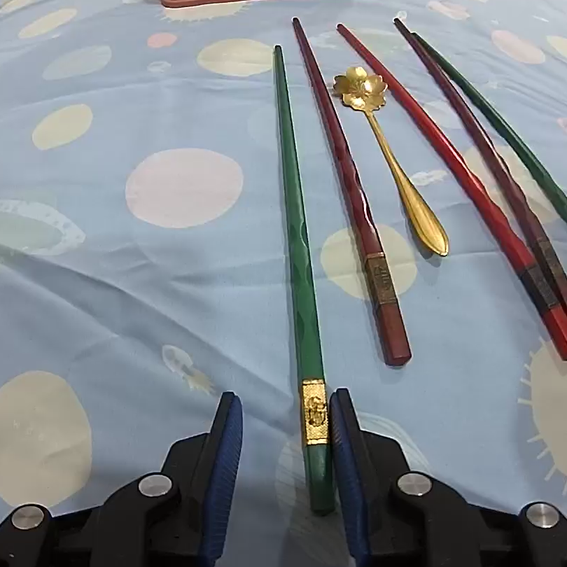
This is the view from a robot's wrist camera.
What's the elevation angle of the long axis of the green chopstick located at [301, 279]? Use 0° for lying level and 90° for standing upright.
1°
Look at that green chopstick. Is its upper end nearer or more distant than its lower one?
more distant
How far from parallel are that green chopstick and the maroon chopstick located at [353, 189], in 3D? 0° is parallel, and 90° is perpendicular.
4°
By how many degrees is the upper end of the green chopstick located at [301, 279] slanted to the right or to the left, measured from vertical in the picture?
to the left by 6°
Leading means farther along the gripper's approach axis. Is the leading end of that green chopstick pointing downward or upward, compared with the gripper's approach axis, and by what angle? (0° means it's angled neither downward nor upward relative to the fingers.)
upward by 45°
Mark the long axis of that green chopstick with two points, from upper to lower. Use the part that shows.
[276, 45] and [322, 514]
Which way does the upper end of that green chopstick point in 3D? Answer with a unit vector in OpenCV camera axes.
[-0.06, -0.85, 0.52]
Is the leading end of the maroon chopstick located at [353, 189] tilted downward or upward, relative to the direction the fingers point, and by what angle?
upward by 45°
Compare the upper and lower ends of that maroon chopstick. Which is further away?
the upper end
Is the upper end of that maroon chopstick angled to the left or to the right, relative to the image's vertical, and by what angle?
to the left by 17°
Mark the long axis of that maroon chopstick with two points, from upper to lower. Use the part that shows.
[293, 18] and [401, 364]
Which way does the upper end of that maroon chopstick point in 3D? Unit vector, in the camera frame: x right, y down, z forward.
[-0.12, -0.85, 0.51]
